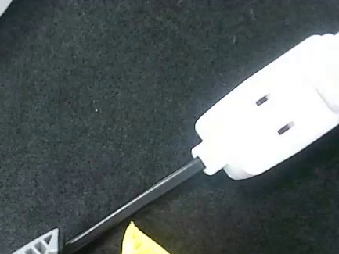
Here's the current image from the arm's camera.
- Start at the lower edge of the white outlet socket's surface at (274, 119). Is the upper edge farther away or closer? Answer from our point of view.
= farther away
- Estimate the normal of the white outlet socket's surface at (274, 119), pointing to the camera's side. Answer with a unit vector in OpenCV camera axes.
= x=0.06, y=-0.15, z=-0.99
